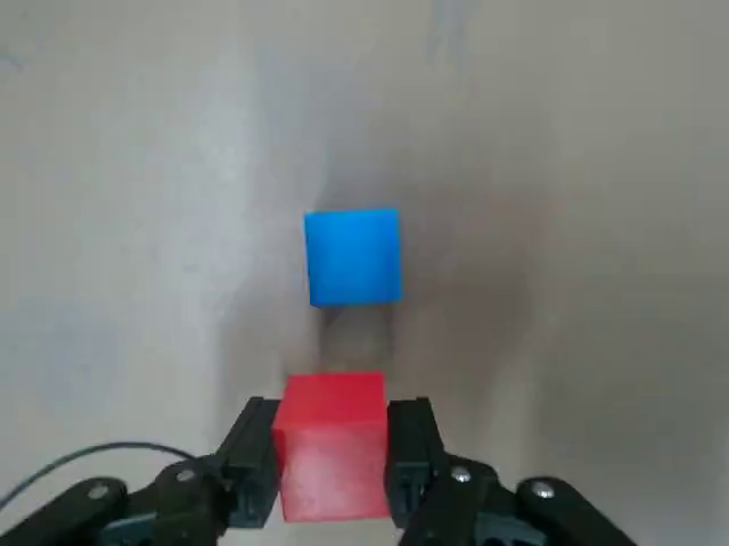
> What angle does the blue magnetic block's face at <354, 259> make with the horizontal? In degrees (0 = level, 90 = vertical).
2 degrees.
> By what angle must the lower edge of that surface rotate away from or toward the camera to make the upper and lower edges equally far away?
Turn it toward the camera by 4 degrees.
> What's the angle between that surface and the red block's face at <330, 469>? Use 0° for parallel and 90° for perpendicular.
8 degrees.
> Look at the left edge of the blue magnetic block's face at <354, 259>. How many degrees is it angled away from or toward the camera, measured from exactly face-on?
Toward the camera by 2 degrees.
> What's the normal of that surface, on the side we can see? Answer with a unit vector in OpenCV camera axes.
[0.06, 0.09, -0.99]
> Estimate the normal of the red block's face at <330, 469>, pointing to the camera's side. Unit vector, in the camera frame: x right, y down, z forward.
[0.01, 0.21, -0.98]
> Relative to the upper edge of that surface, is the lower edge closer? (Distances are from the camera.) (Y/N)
N
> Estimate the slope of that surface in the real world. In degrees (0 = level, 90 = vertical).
8 degrees.
